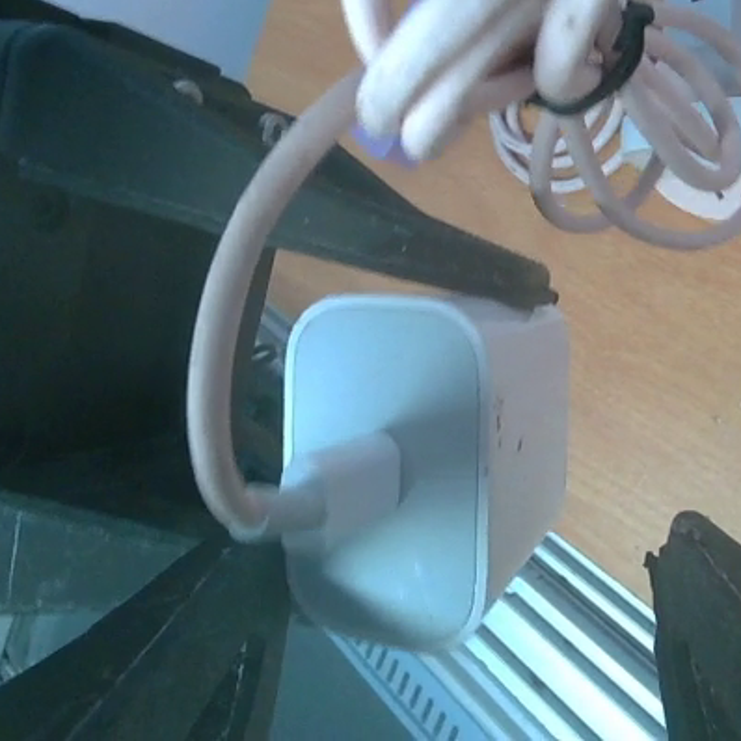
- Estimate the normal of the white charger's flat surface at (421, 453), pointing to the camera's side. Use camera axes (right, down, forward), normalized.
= x=-0.43, y=0.12, z=-0.89
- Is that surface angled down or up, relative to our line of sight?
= down
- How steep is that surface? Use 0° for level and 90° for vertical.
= 22°
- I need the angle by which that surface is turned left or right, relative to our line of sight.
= left by 22°
